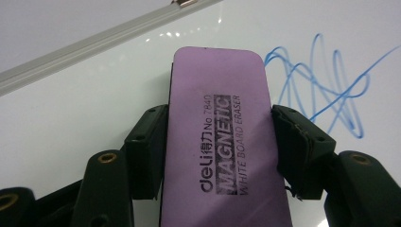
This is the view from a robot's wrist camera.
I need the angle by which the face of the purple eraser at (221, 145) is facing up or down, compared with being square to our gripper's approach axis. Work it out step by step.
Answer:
Normal (right, down, forward): (0.07, -0.42, -0.90)
Fingers: (0.00, -0.30, 0.95)
Result: up by 42°
